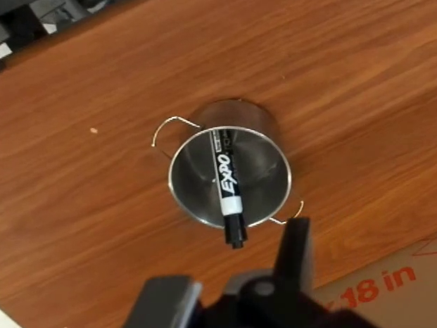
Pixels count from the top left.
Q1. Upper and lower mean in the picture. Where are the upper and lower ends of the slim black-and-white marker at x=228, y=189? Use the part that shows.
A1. x=219, y=129 and x=238, y=248

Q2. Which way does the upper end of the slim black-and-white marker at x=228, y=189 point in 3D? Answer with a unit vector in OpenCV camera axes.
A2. x=-0.15, y=-0.96, z=0.26

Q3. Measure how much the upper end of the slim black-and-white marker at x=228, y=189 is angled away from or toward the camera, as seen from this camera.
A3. away by 12 deg

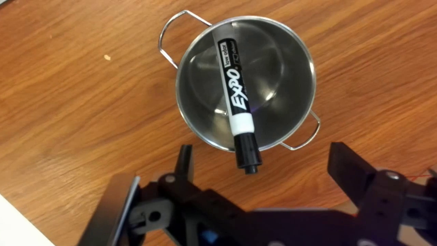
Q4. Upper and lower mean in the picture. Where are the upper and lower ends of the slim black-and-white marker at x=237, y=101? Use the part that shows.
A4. x=222, y=24 and x=251, y=173

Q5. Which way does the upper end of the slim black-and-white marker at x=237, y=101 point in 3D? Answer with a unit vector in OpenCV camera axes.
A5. x=-0.16, y=-0.94, z=0.31

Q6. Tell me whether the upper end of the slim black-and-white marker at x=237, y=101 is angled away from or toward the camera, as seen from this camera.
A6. away

